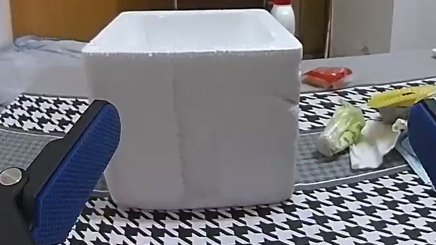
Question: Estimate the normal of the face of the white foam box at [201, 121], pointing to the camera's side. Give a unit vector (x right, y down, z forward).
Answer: x=0.04, y=0.48, z=-0.88

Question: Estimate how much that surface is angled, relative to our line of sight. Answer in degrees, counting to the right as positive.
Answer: 0

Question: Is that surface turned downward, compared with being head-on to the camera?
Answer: yes

